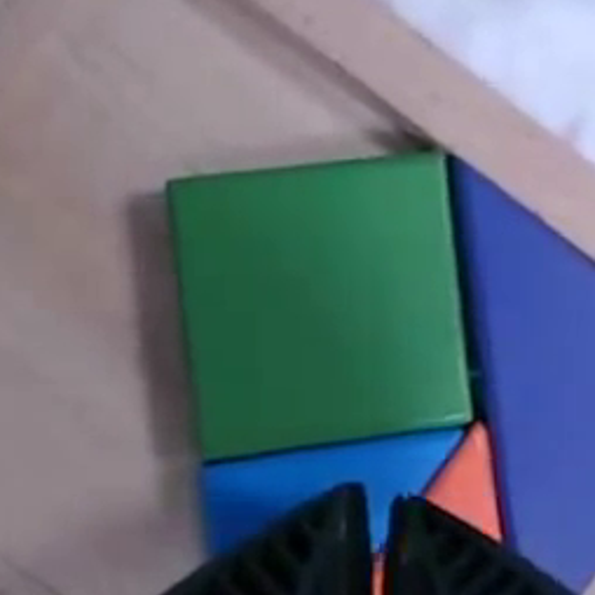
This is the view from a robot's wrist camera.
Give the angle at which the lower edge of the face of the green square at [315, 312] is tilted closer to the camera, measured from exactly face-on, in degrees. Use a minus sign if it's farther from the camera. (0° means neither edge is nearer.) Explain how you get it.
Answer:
Normal (right, down, forward): x=-0.01, y=-0.07, z=-1.00
Result: 3
